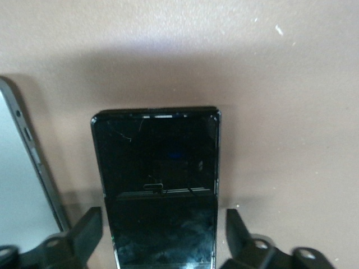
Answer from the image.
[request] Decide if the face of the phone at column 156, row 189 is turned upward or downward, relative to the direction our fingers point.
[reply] down
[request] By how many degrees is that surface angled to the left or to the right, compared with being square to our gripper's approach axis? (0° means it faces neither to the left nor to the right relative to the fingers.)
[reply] 1 deg right
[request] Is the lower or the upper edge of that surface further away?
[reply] lower
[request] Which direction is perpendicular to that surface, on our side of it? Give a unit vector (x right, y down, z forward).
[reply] (0.02, 0.33, -0.94)
